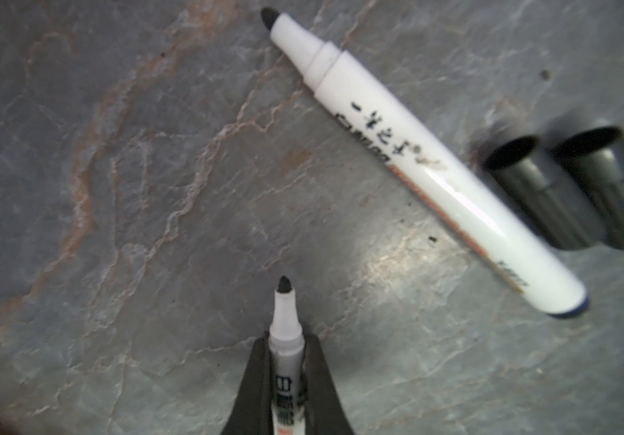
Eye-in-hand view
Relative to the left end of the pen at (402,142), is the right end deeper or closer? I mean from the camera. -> deeper
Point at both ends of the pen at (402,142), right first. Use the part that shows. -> (581,312) and (261,10)
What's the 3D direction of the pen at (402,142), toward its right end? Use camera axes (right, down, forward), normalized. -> (0.75, 0.64, 0.16)
